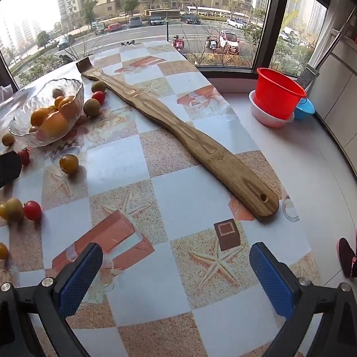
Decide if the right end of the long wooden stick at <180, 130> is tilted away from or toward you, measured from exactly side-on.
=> Toward.
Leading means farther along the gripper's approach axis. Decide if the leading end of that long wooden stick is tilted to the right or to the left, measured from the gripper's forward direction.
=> Left.
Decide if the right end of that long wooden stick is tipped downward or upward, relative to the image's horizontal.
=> Down.
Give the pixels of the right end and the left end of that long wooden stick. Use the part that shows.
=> <274, 213> and <76, 63>
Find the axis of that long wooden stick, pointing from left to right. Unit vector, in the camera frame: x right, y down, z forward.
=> x=0.66, y=0.65, z=-0.37
